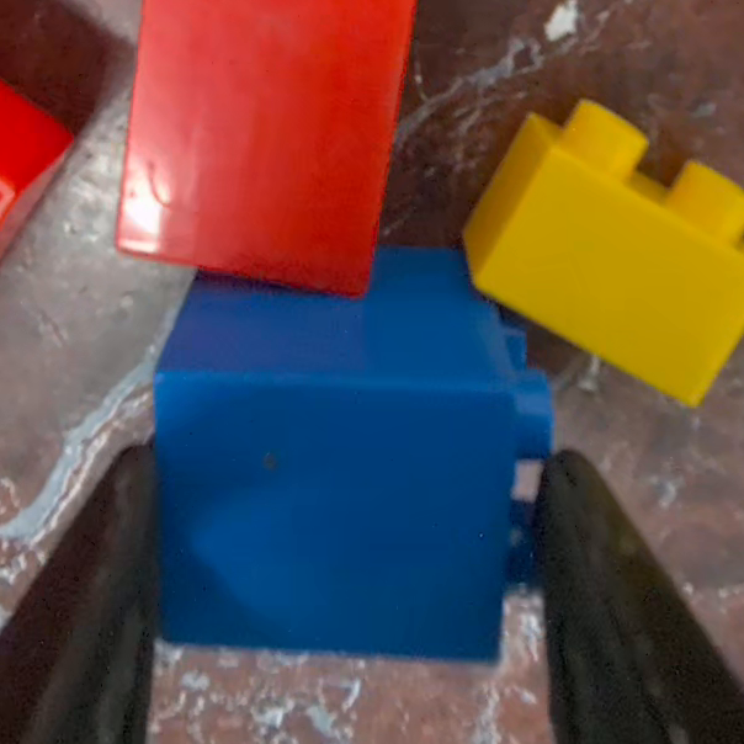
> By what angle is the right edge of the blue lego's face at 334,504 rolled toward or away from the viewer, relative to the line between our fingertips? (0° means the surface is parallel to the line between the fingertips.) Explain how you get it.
Normal (right, down, forward): (0.02, 0.50, -0.87)
Line between the fingertips: (1.00, -0.01, 0.04)
Result: 1° toward
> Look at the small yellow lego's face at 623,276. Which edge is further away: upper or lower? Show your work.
Normal (right, down, forward): (-0.01, 0.53, -0.85)
Result: lower
